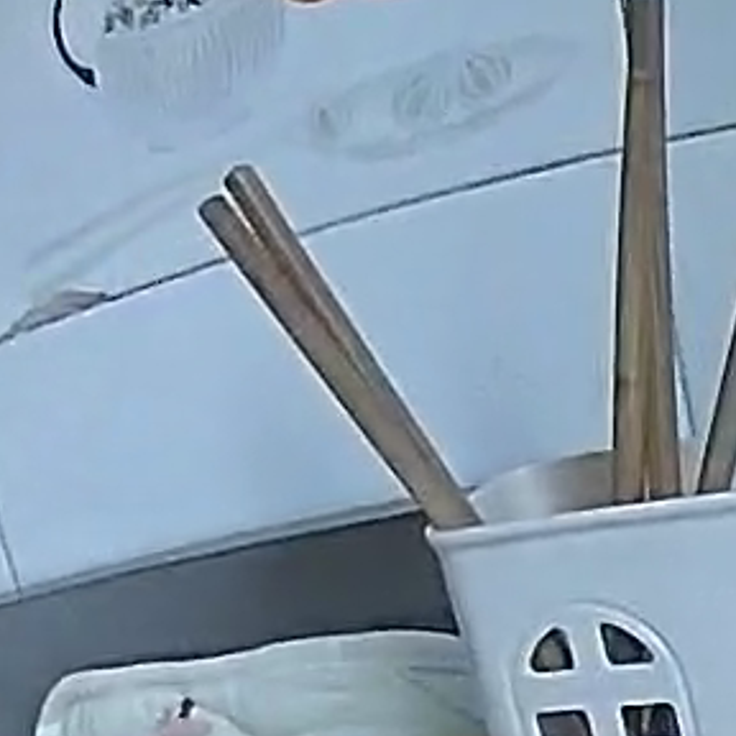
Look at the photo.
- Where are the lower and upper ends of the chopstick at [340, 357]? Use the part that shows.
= [464, 531] and [218, 183]
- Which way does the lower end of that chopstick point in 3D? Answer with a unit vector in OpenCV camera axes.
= [0.58, 0.81, -0.06]
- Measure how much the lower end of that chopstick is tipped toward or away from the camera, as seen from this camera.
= Toward the camera by 5 degrees.
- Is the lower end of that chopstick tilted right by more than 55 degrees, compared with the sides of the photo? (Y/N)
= N
